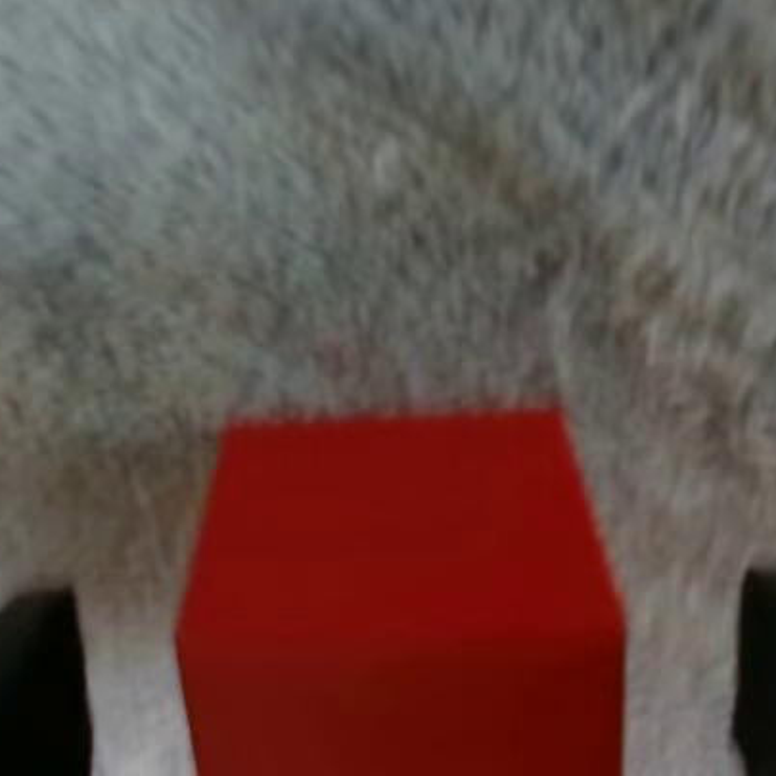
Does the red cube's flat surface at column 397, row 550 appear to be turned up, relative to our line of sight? Yep.
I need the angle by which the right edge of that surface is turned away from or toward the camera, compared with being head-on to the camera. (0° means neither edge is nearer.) 4° toward.
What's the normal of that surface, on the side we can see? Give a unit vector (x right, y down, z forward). (-0.04, -0.89, -0.45)
